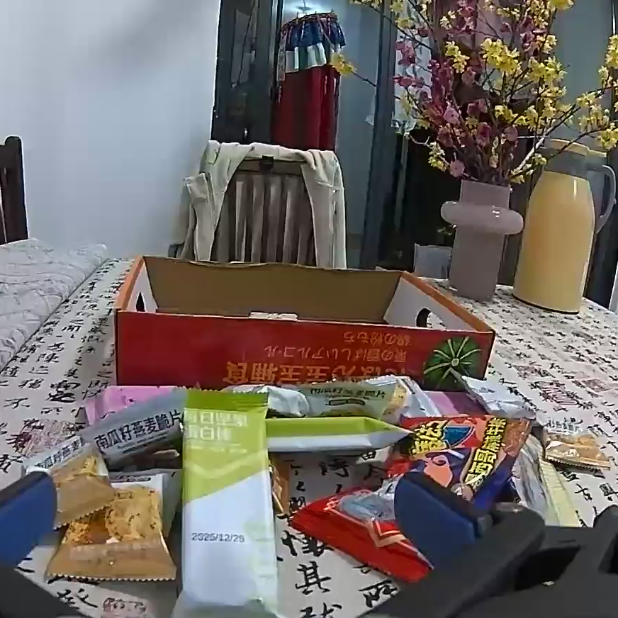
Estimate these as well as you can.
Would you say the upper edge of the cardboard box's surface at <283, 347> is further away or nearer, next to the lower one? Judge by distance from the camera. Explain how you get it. Normal (right, down, forward): x=0.21, y=0.31, z=-0.93
Result: Nearer
